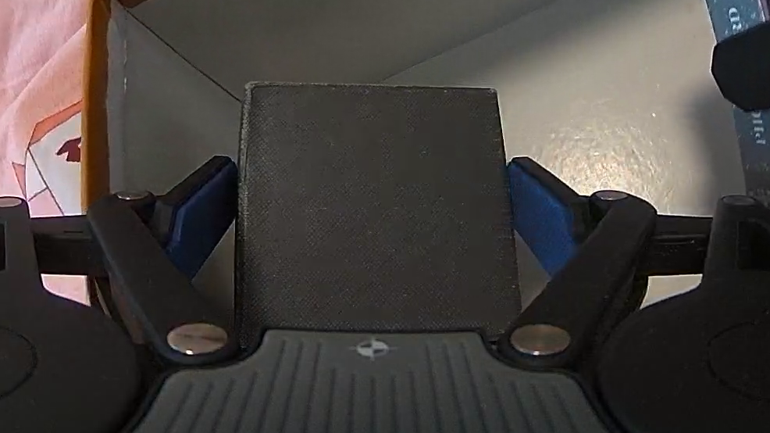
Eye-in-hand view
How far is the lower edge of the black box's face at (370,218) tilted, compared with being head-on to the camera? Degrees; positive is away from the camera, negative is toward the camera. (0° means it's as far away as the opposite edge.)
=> -13
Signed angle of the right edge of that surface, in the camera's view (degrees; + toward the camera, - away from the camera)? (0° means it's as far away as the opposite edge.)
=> -1
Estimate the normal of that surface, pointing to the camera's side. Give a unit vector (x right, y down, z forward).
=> [0.04, -0.22, -0.97]
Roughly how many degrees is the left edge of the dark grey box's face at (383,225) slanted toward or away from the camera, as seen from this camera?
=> toward by 2 deg
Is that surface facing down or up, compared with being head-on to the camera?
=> up
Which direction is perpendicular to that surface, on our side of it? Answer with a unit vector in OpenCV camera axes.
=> [0.04, -0.22, -0.97]
